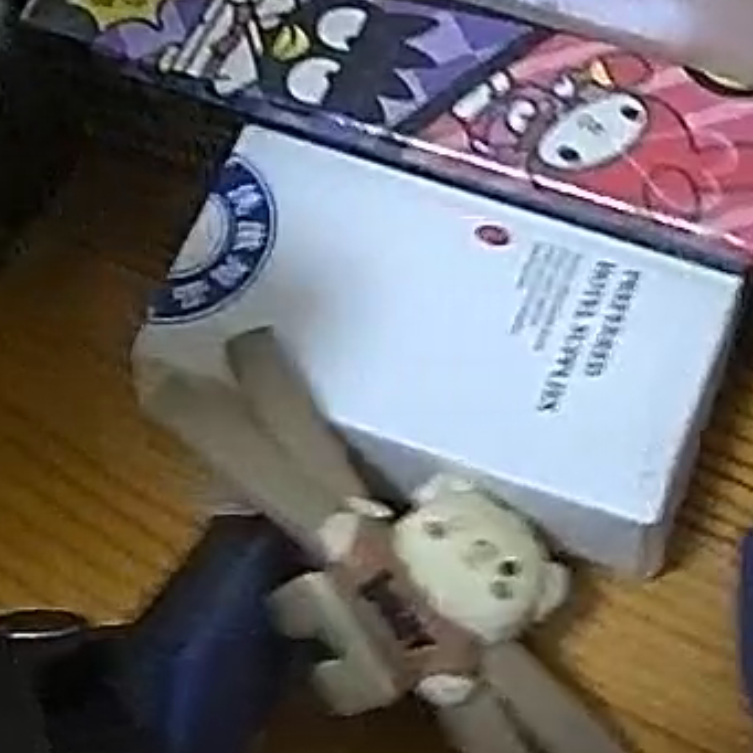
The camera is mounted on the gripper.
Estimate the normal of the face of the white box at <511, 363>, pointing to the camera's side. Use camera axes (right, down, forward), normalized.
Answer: [-0.16, -0.55, -0.82]
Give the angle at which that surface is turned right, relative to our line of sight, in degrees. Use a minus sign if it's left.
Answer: -6
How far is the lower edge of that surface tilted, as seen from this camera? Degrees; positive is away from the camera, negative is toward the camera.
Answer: -34
